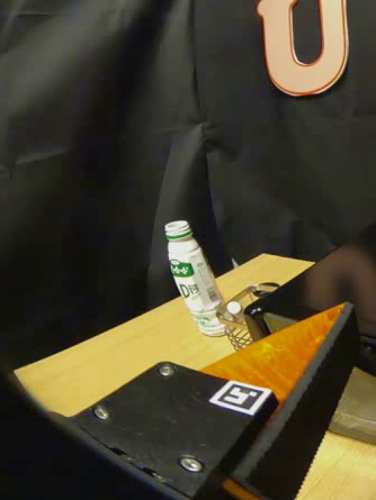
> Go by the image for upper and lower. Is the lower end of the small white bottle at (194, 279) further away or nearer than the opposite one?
further away
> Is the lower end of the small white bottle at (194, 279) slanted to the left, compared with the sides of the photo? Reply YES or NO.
NO
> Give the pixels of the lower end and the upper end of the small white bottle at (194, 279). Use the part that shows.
(217, 335) and (177, 221)
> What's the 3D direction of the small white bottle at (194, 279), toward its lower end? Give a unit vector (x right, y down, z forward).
[0.21, 0.94, 0.28]
